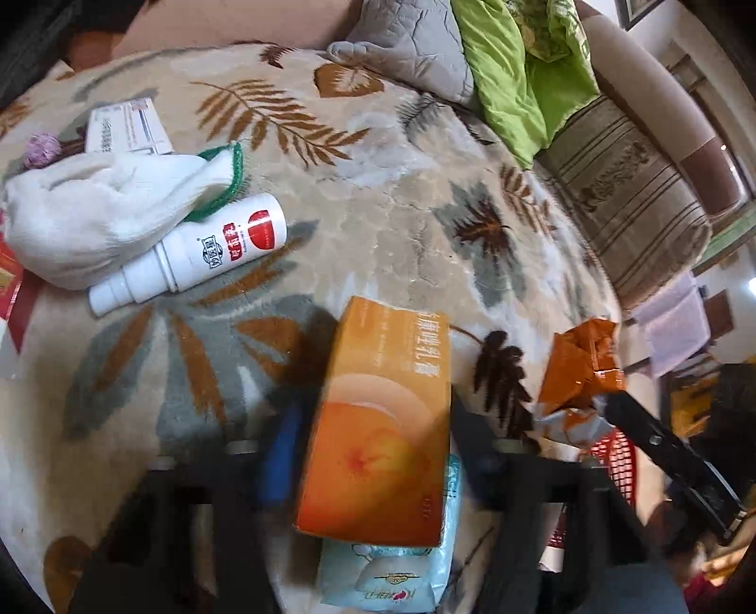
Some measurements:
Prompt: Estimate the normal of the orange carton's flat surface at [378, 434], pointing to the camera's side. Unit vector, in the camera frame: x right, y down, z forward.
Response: x=0.11, y=-0.68, z=-0.73

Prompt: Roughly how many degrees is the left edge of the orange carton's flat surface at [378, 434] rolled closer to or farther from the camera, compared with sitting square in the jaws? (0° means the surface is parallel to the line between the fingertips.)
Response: closer by 6 degrees

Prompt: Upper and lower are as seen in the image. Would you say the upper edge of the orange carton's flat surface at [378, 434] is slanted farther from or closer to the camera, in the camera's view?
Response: farther

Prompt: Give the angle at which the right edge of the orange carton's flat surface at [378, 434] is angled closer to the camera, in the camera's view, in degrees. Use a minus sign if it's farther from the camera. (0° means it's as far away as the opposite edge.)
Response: -7

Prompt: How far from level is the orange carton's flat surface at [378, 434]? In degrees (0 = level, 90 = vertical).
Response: 26 degrees

